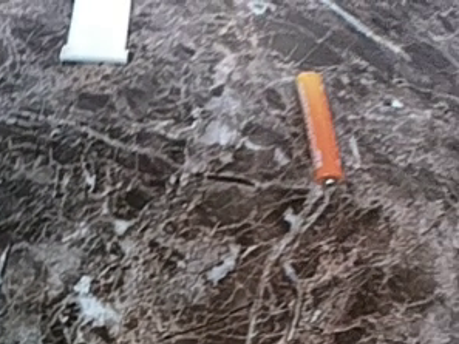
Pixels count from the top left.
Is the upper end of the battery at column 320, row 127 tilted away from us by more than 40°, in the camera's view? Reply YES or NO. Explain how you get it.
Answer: Ends: upper column 306, row 72; lower column 331, row 183
Axis, lower to upper (right, down, forward): x=-0.08, y=-0.90, z=0.43
Result: NO
